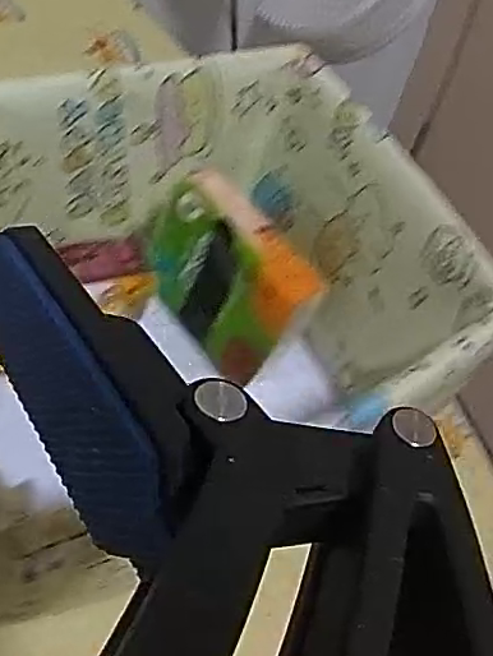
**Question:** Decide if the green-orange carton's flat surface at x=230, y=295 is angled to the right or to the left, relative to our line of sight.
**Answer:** left

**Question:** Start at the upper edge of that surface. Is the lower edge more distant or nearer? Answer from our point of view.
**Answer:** more distant

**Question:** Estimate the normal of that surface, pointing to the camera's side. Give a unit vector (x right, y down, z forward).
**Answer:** [-0.66, 0.31, -0.68]

